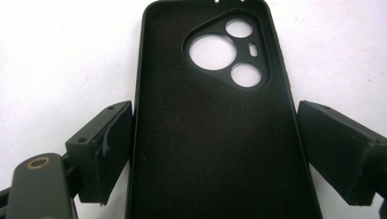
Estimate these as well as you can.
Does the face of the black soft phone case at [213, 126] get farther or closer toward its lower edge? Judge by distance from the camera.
closer
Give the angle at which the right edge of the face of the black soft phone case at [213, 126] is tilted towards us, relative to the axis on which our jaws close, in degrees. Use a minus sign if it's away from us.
1
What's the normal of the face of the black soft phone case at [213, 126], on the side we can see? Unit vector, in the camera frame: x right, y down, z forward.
(-0.02, -0.42, -0.91)
